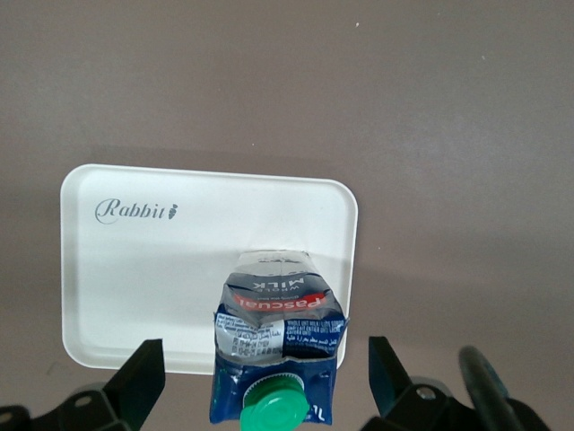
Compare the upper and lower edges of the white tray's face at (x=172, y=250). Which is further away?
lower
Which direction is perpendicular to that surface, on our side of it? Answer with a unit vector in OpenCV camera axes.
x=0.00, y=0.12, z=-0.99
